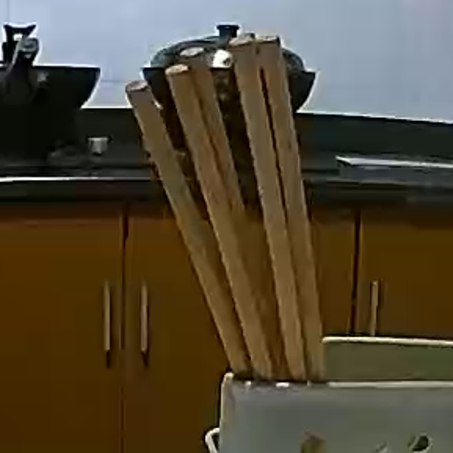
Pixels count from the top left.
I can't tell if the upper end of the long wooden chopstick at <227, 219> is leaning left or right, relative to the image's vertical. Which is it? Left
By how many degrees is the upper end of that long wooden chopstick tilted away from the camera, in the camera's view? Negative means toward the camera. -30
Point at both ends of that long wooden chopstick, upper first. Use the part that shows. <183, 61> and <266, 379>
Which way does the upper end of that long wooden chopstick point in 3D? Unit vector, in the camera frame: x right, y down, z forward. [-0.21, -0.85, -0.49]
